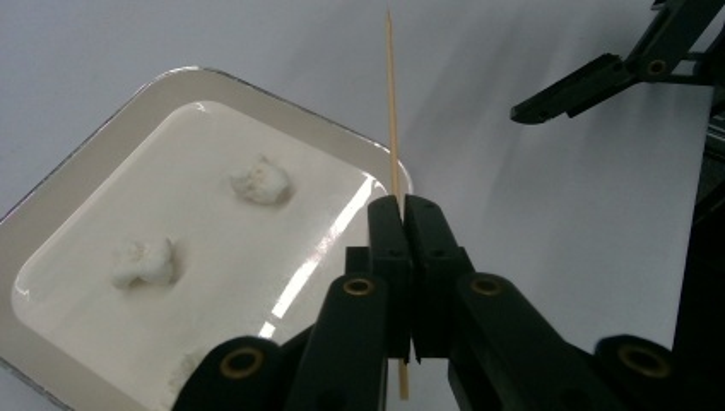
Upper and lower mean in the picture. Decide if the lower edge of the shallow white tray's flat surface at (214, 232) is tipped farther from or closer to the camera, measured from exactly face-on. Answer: Closer to the camera.
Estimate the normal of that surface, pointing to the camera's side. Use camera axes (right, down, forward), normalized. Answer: [0.03, -0.42, -0.91]
